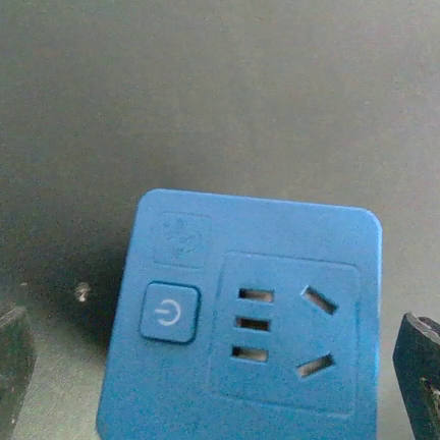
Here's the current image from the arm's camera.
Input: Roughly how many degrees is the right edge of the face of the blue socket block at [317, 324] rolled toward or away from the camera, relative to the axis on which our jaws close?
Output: 2° toward
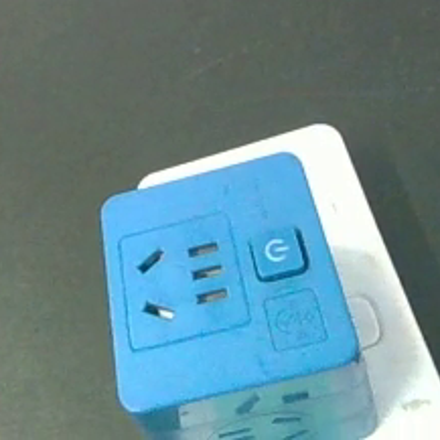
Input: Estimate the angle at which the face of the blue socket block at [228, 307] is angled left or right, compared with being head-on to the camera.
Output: 11° left
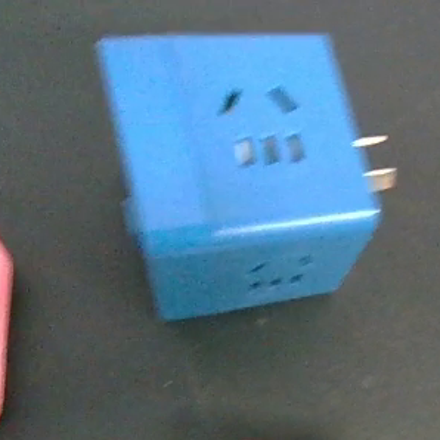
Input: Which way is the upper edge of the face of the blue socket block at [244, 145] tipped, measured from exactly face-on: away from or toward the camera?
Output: away
